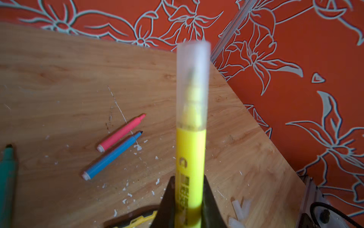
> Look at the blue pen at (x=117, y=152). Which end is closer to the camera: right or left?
left
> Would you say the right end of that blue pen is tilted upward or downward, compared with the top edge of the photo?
up
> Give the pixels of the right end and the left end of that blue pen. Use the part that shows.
(x=142, y=131) and (x=84, y=178)
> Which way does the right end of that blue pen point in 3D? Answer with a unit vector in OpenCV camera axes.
x=0.51, y=-0.47, z=0.72
